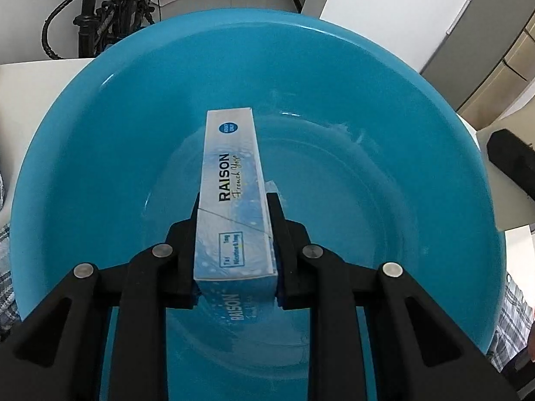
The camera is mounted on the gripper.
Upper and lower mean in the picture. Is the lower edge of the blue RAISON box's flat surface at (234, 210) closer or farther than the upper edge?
closer
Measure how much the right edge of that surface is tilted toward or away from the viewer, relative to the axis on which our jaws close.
toward the viewer by 5°
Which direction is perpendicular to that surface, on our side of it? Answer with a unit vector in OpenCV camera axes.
(0.00, -0.62, -0.79)
